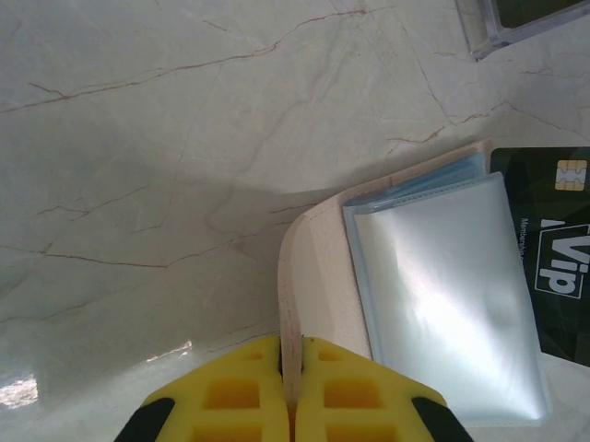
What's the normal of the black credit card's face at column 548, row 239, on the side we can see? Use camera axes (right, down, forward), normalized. (-0.69, 0.24, -0.69)
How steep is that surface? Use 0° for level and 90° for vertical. 71 degrees.
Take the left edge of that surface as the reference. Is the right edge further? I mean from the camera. No.
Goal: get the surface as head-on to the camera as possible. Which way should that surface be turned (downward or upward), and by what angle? Turn it 16 degrees upward.
